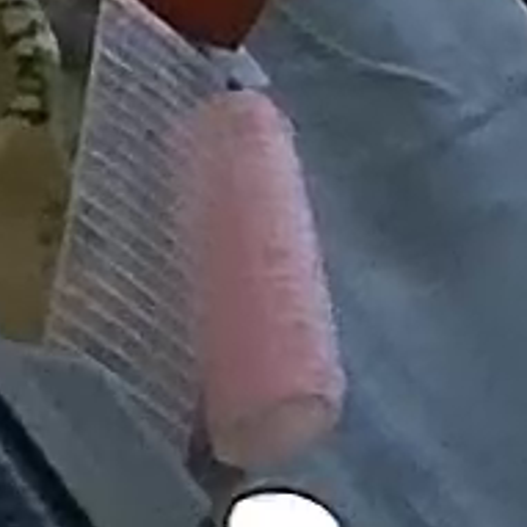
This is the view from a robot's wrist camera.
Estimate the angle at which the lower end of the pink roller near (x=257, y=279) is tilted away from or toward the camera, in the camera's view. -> 27 degrees toward the camera
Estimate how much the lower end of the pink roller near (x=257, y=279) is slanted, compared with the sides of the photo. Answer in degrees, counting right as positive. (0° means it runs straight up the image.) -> 6
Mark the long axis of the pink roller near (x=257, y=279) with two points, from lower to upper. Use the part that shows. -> (x=272, y=475) and (x=232, y=83)
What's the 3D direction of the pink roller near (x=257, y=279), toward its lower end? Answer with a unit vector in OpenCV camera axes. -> x=0.15, y=0.88, z=-0.46
